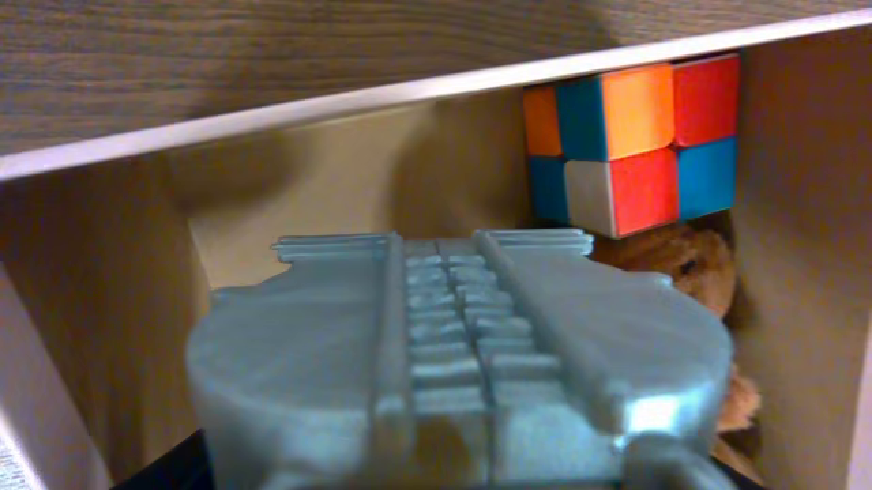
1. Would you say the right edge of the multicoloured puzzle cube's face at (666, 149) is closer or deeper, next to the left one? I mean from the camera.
deeper
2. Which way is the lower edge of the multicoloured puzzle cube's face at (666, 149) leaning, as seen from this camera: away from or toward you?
away from me
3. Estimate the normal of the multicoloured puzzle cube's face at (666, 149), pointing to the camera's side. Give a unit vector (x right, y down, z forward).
x=0.13, y=0.32, z=-0.94
